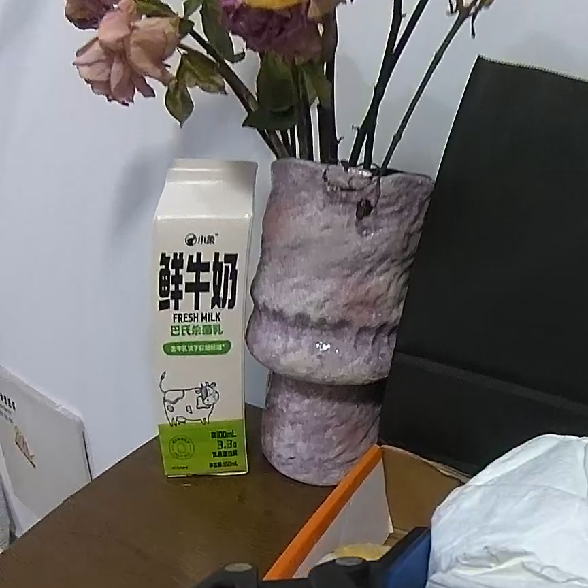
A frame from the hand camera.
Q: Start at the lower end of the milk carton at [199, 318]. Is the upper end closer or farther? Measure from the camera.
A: closer
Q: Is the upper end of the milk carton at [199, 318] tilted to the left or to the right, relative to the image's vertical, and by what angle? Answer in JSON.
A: {"direction": "none", "degrees": 0}
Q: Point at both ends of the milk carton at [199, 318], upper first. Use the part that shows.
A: [210, 159] and [210, 476]
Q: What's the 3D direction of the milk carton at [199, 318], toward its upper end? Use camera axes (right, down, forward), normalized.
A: [0.05, -0.98, -0.22]
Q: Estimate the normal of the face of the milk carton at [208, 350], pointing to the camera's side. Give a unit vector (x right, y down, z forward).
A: [0.09, 0.24, -0.97]
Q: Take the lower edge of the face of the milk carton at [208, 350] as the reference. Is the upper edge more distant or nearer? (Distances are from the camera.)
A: nearer
